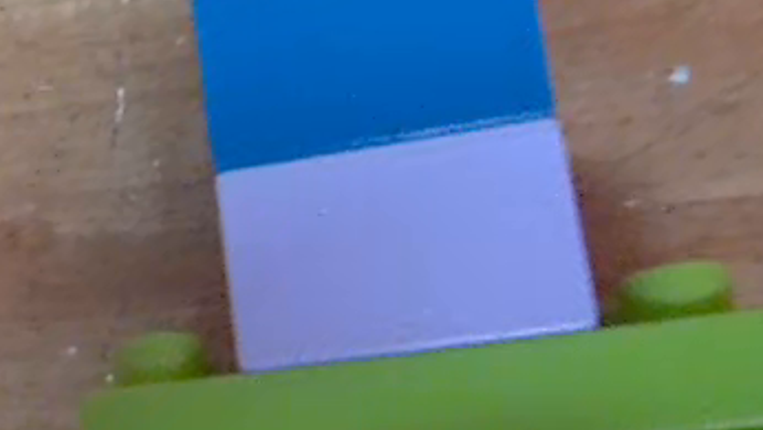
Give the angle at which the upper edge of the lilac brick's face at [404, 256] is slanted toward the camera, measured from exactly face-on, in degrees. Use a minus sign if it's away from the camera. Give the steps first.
Normal (right, down, forward): [0.01, -0.26, -0.97]
Result: -14

